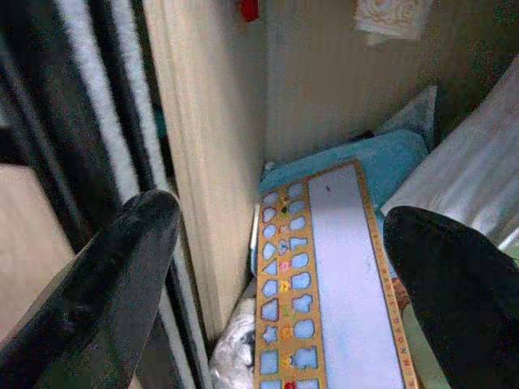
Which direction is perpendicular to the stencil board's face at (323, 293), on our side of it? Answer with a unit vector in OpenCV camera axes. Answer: x=-0.44, y=-0.53, z=-0.72
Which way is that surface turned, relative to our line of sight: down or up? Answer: up
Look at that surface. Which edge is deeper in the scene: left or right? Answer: left
